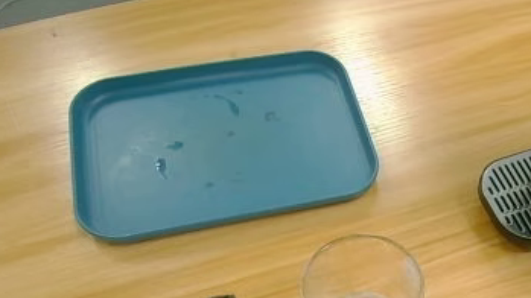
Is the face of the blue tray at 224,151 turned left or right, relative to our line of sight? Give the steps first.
Normal (right, down, forward): x=-0.15, y=-0.67, z=-0.73
Result: left
